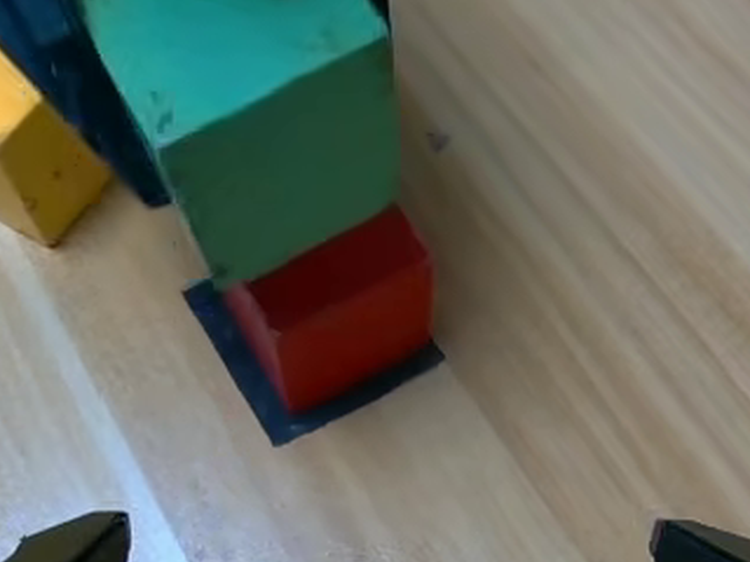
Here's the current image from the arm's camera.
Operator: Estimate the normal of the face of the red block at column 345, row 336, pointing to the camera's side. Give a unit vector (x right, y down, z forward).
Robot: [0.49, 0.68, -0.54]
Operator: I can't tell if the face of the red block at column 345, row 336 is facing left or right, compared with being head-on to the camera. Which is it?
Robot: right
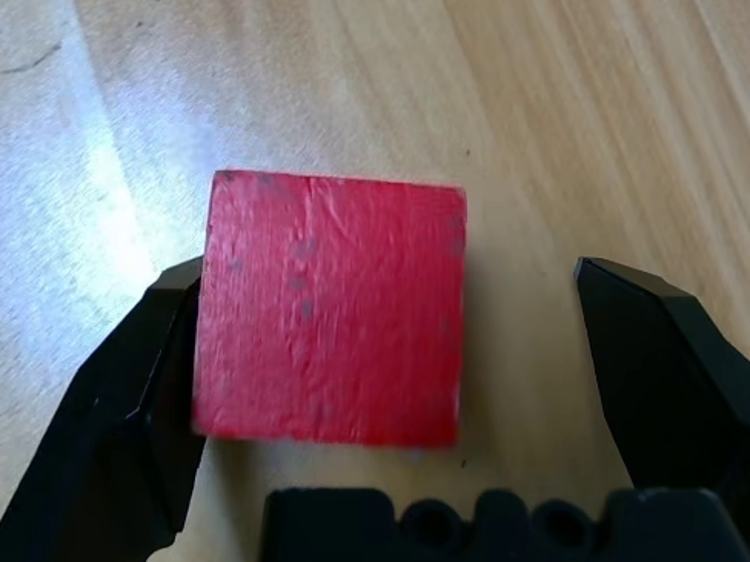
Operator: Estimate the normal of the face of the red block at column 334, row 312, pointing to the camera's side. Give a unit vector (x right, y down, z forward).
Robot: [0.03, -0.02, -1.00]
